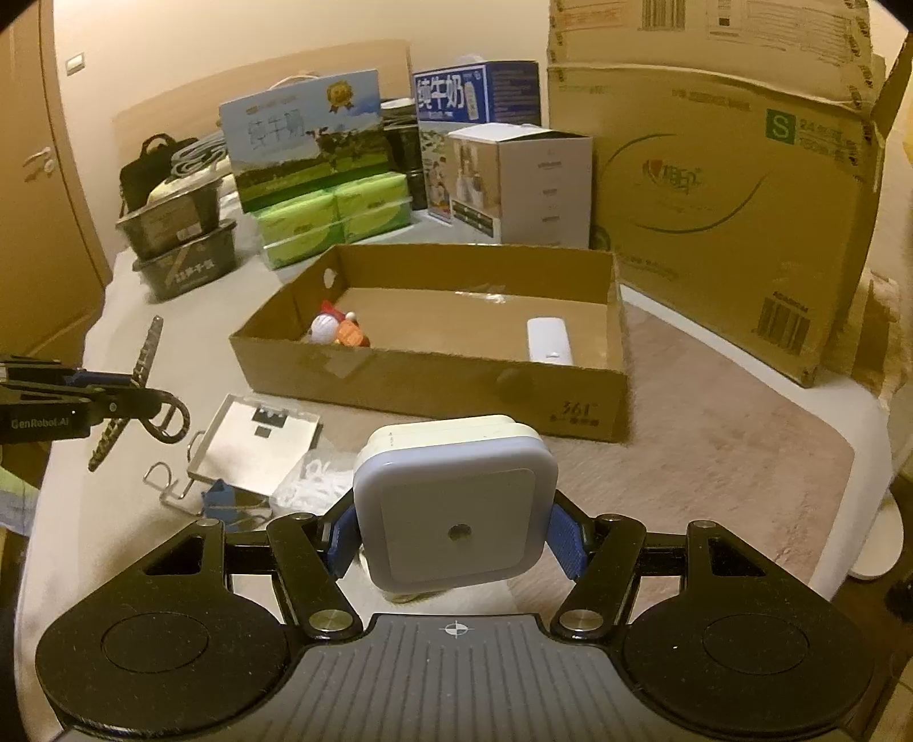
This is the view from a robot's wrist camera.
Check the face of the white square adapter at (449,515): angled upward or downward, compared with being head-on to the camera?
Down
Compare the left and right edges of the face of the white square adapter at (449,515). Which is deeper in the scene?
Right
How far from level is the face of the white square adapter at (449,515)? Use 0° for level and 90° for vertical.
76 degrees
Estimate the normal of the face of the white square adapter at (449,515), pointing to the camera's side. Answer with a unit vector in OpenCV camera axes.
(0.16, 0.40, -0.90)
